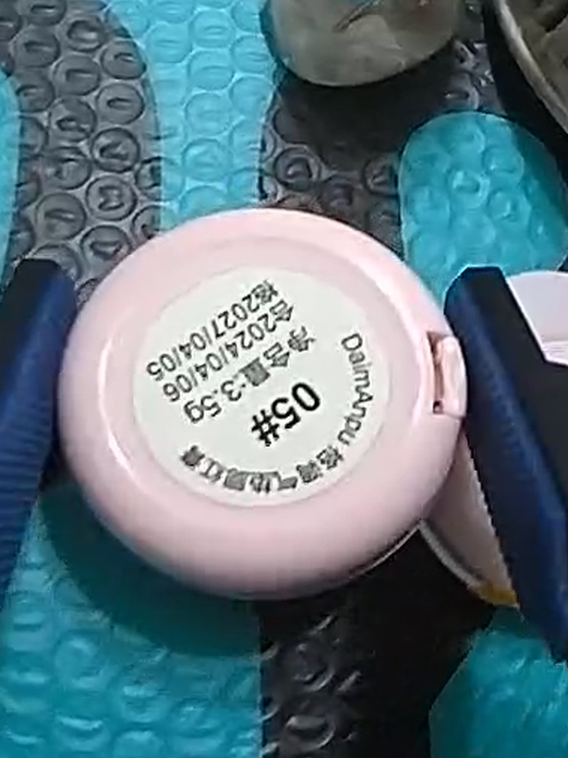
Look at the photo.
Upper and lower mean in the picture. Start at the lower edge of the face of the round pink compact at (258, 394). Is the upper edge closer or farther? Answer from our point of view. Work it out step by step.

Normal (right, down, forward): (0.00, -0.28, -0.96)
Result: farther

